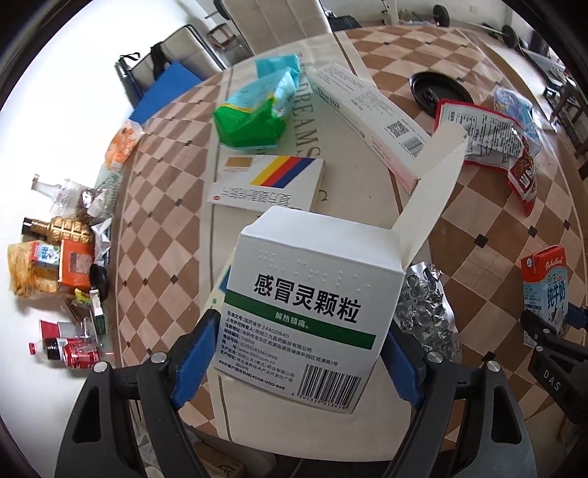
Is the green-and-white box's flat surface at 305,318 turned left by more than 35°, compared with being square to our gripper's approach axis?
no

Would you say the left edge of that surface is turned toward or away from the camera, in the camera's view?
away

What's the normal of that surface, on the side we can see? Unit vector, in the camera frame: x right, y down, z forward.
x=-0.26, y=-0.09, z=-0.96

